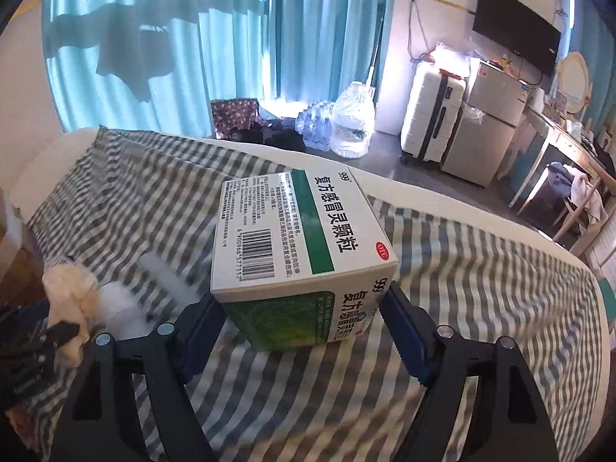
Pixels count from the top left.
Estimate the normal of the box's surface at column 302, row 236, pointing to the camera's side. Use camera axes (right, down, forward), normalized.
[-0.06, -0.64, -0.76]
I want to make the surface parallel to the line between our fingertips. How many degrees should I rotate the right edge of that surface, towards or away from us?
Turn it away from us by 4 deg.
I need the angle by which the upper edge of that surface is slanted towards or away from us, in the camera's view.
Away by 39 deg.
